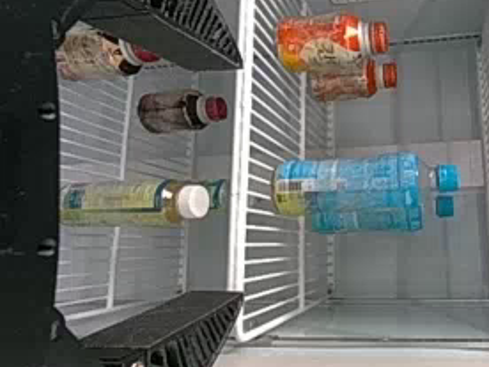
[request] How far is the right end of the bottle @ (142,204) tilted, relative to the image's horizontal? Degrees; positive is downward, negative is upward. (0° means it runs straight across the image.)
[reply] -2
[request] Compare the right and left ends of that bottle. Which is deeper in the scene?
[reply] Left.
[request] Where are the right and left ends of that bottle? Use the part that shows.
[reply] (209,201) and (60,207)
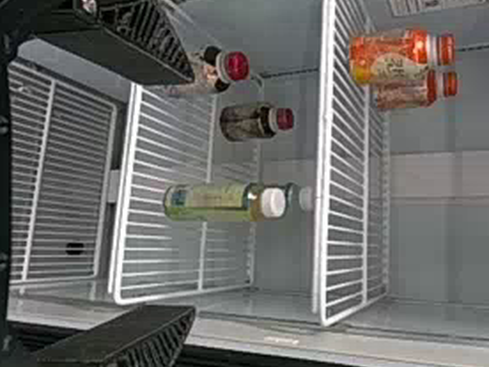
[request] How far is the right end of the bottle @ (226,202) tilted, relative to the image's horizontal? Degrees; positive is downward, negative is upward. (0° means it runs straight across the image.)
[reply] 1
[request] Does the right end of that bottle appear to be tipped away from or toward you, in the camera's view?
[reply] Toward.
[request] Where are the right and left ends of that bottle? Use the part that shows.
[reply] (284,203) and (163,201)
